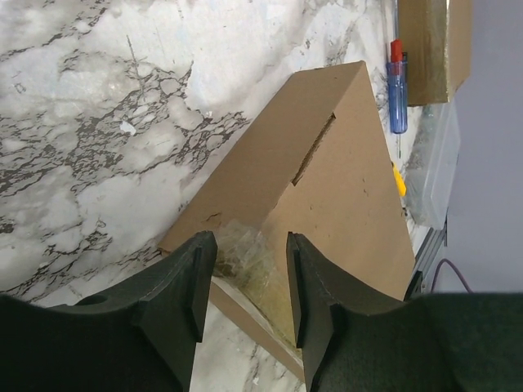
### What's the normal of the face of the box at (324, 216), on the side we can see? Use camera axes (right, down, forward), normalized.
[0.76, 0.08, -0.64]

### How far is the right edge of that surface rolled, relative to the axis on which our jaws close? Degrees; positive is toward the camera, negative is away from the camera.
-50

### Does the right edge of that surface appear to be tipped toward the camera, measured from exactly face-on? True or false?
False.

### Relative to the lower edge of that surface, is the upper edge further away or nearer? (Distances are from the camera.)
Nearer.

